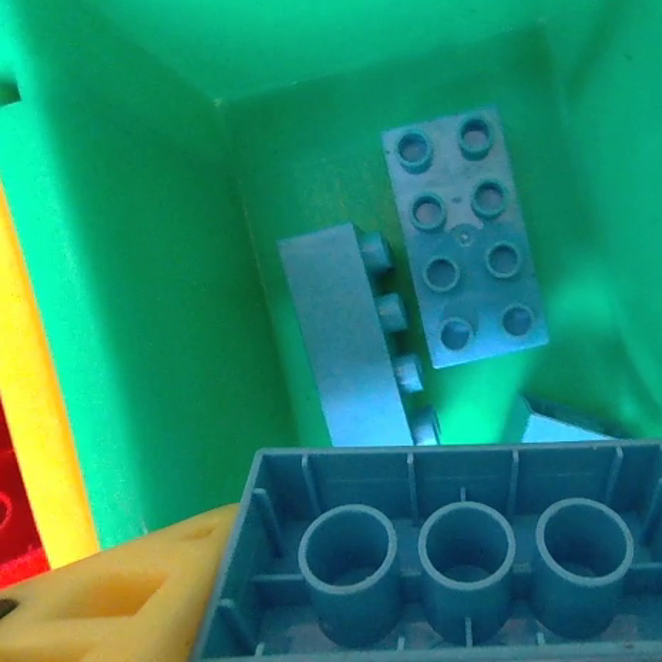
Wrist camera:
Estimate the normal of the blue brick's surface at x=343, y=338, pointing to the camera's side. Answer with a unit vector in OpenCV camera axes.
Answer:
(-0.19, 0.03, -0.98)
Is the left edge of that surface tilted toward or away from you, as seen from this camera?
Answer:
Away.
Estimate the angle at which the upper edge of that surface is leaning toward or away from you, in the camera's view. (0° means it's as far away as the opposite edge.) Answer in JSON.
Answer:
{"direction": "toward", "degrees": 2}
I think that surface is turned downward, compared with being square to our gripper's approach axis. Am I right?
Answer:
No.
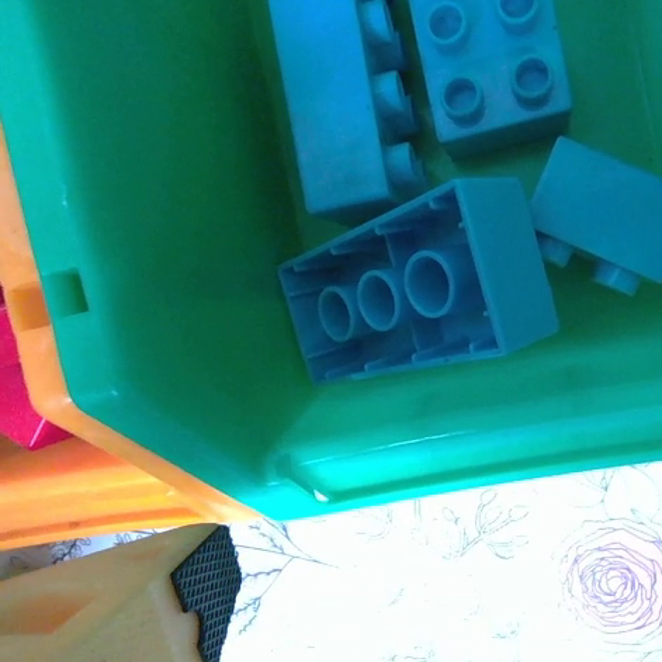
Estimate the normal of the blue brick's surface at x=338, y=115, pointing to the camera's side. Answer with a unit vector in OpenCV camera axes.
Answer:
(-0.38, 0.08, -0.92)
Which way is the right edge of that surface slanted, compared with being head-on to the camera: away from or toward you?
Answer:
Toward.
